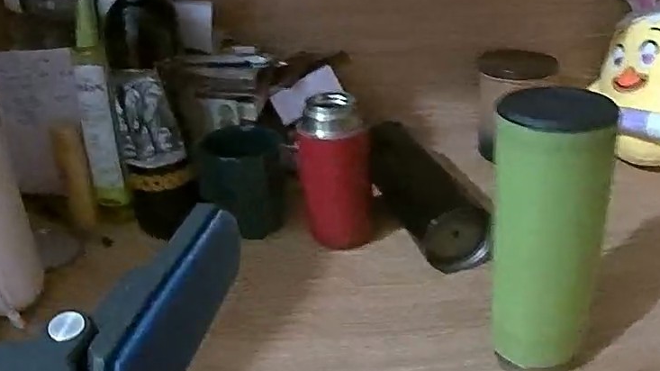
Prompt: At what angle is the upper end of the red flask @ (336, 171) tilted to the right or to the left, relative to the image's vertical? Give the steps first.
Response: Ends: upper (332, 92); lower (342, 249)
Result: 4 degrees left

